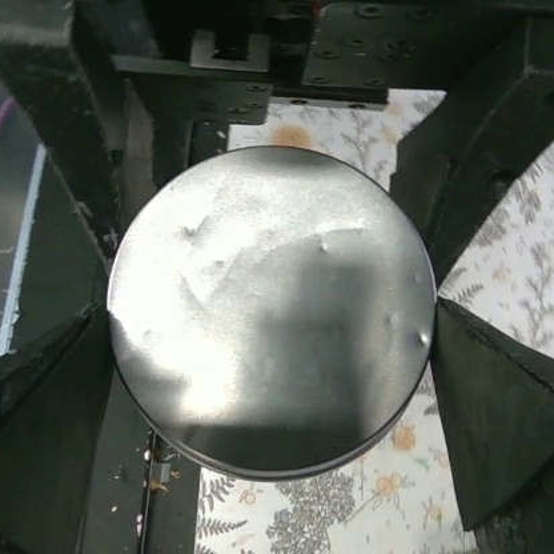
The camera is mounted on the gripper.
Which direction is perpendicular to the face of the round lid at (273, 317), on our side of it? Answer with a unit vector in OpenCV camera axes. x=0.02, y=-0.25, z=-0.97
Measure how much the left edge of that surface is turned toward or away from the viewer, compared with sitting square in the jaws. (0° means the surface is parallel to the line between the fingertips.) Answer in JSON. {"direction": "toward", "degrees": 2}
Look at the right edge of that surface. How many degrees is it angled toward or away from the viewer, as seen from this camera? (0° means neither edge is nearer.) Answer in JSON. {"direction": "away", "degrees": 1}
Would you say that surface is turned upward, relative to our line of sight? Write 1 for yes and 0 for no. 1
